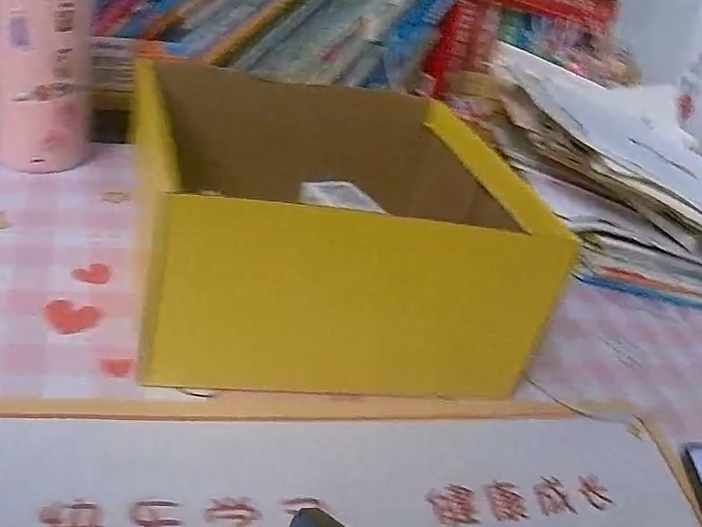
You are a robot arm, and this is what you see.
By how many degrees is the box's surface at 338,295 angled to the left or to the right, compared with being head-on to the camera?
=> 19 degrees right.
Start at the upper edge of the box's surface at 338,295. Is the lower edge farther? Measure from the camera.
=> Yes.
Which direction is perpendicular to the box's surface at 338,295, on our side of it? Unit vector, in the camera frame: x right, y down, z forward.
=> [0.28, 0.56, -0.78]
